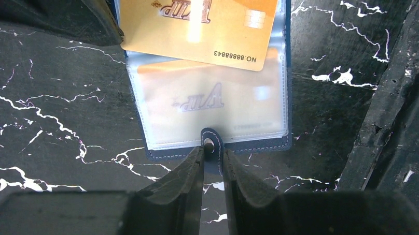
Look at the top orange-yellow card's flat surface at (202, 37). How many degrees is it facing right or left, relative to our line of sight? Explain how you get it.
Normal (right, down, forward): x=-0.09, y=0.39, z=-0.91
Result: left by 7 degrees
